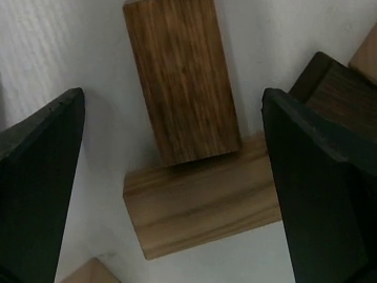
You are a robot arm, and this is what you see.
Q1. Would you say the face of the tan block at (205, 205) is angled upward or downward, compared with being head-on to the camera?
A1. down

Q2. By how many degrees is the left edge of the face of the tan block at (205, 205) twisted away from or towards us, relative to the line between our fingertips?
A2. towards by 2°

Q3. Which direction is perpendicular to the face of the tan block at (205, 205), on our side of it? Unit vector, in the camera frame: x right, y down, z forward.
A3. (0.05, 0.42, -0.91)

